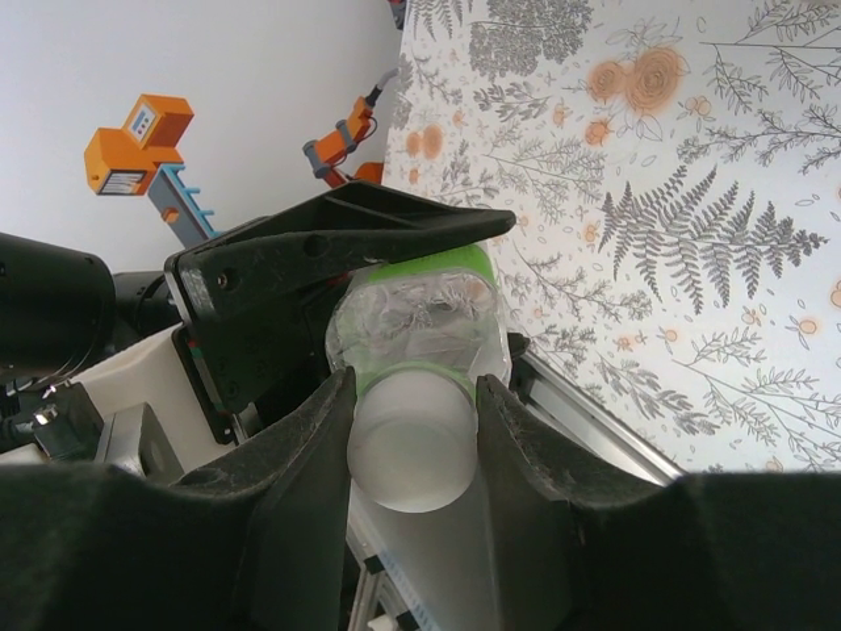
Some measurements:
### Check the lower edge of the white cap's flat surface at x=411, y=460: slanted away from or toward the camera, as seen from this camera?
Away.

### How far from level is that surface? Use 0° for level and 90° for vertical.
56°.

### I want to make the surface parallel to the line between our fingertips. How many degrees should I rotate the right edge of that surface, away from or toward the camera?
0°.

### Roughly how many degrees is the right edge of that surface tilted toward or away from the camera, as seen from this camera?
2° toward.

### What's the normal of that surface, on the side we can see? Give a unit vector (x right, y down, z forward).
x=-0.02, y=0.22, z=-0.98

